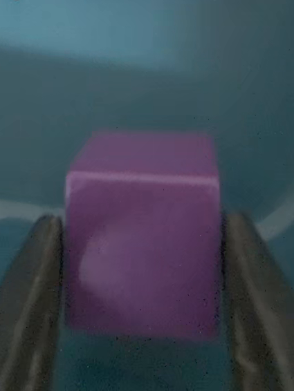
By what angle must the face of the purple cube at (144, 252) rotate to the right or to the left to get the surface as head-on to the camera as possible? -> turn it 5 deg right
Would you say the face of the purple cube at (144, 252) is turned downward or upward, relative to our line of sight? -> down
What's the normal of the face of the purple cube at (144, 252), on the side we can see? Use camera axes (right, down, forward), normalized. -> [-0.08, 0.28, -0.96]
